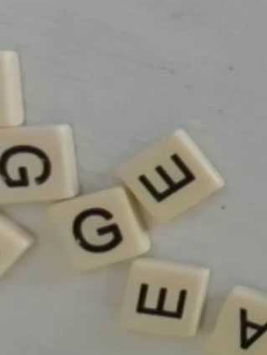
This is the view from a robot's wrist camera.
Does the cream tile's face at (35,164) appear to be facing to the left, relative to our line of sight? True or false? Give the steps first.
Normal (right, down, forward): [-0.39, 0.20, -0.90]
Result: True.
